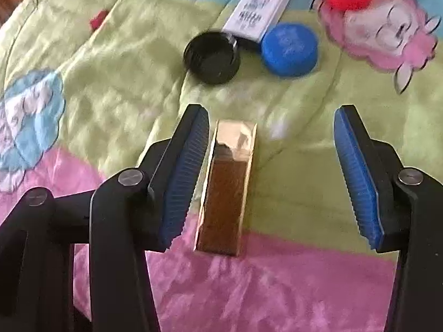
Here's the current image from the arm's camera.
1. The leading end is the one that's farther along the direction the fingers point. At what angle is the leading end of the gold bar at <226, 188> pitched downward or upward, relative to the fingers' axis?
37° up
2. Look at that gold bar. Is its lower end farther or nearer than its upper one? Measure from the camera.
nearer
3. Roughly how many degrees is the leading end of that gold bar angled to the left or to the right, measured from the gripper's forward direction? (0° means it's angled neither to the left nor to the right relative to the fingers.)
9° right
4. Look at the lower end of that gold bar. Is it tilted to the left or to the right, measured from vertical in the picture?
left
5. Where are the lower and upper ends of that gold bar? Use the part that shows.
<213, 254> and <239, 120>
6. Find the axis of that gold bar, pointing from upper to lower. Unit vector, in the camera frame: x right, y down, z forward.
[-0.20, 0.96, -0.22]
